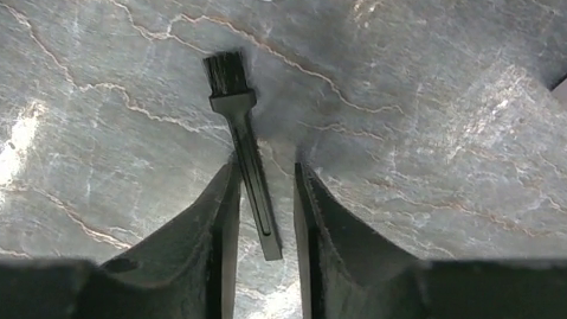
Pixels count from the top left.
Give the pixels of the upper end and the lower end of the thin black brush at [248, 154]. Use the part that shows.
[220, 53] and [276, 260]
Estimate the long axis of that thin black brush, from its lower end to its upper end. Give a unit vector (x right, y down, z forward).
(-0.18, -0.81, -0.56)
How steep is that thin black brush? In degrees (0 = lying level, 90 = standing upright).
1 degree.
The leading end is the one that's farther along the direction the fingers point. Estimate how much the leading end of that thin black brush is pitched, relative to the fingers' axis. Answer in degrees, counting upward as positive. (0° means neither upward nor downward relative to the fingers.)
69
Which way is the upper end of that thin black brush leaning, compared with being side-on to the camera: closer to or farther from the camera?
Closer.
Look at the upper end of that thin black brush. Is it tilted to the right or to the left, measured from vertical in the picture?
Left.
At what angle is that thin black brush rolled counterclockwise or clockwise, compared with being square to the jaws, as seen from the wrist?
CCW by 12 degrees.
